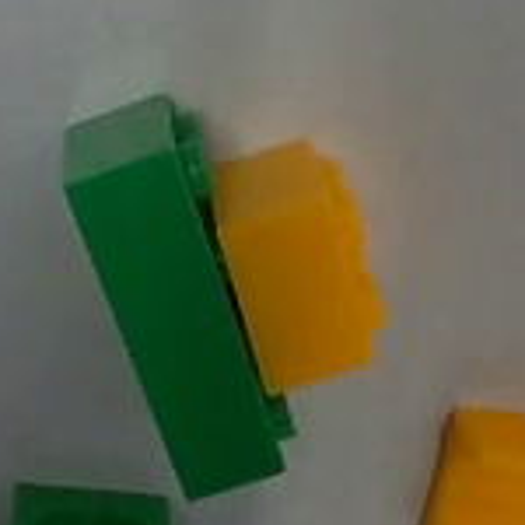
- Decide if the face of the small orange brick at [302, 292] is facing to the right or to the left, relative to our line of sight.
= right
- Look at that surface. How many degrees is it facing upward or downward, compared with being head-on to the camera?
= down by 16°
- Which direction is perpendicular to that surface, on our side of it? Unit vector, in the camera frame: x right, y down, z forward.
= [0.20, 0.24, -0.95]
